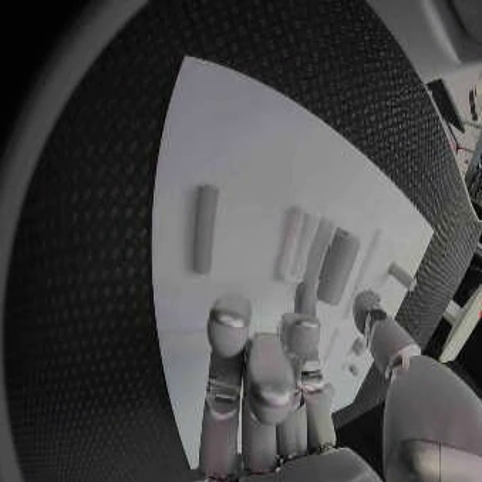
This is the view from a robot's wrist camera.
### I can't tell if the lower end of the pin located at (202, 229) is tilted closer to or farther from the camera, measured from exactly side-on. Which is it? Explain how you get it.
Ends: lower (199, 273); upper (208, 185)
Axis, upper to lower (right, down, forward): x=-0.17, y=0.93, z=0.32
Result: farther from the camera

